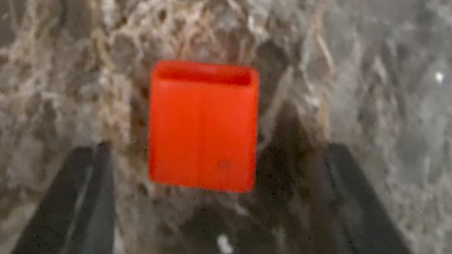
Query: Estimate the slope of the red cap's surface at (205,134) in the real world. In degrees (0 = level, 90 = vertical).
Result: 1°
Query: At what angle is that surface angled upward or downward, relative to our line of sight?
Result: Down by 28°
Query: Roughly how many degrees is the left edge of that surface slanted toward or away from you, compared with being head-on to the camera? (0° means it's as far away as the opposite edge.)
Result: Away by 7°
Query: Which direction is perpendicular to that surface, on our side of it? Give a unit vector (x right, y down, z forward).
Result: (-0.07, 0.45, -0.89)
